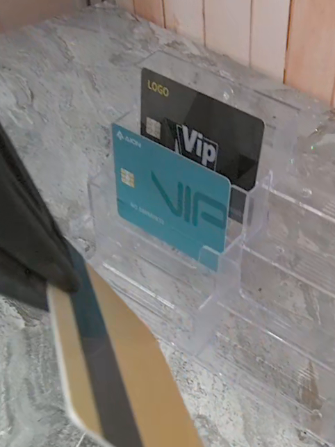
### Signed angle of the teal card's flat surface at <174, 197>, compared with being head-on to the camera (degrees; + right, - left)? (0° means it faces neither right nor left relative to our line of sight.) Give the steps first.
Normal (right, down, forward): [-0.68, 0.33, -0.65]
Result: -45

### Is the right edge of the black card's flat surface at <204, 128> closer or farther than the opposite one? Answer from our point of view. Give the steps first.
Normal (right, down, forward): [-0.67, 0.27, -0.69]
Result: closer

